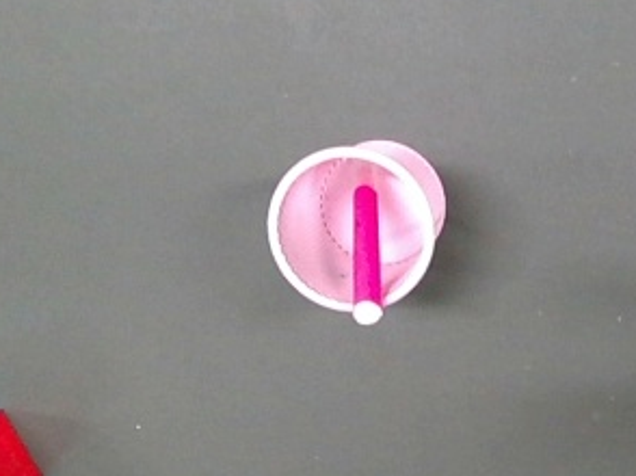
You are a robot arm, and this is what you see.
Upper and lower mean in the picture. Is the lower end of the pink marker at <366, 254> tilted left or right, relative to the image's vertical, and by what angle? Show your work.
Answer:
Ends: lower <368, 323>; upper <364, 184>
Result: right by 2°
